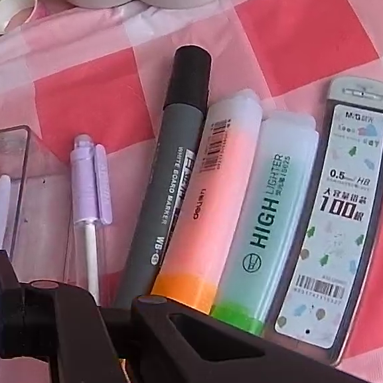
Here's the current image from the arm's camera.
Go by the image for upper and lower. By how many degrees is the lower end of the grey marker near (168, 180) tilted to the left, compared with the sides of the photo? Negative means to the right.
14

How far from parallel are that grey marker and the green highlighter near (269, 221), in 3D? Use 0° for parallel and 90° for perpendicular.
6 degrees.

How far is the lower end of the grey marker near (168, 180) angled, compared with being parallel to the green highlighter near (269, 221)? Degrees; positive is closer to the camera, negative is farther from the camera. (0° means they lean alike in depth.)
3

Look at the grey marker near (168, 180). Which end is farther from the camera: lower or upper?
The upper end.

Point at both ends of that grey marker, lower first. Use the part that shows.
(129, 311) and (196, 46)

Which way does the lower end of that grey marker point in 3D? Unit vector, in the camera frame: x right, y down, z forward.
(-0.22, 0.91, -0.34)

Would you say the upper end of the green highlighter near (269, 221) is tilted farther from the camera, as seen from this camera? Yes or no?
Yes.

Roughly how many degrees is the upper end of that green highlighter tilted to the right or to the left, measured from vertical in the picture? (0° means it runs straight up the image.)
16 degrees to the right.

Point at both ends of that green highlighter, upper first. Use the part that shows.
(296, 112) and (233, 327)

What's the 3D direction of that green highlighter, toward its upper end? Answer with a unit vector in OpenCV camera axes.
(0.31, -0.90, 0.30)

